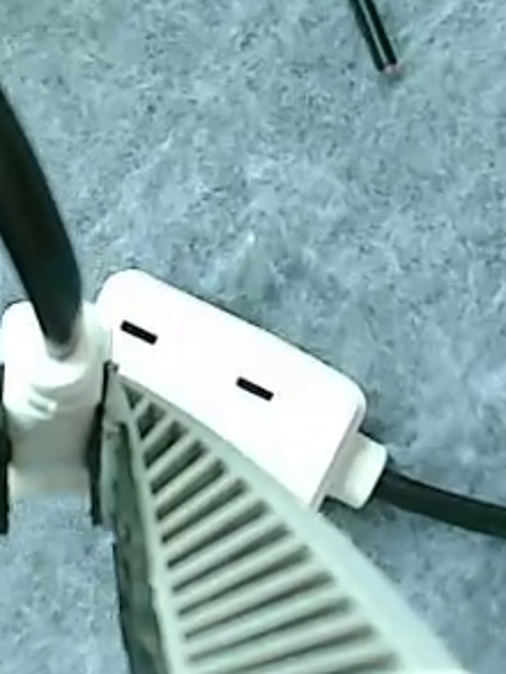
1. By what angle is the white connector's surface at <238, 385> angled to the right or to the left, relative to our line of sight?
2 deg left
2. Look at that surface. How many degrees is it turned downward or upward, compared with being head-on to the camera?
2 deg down
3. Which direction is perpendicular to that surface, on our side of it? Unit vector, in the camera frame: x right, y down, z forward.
x=-0.02, y=0.00, z=-1.00
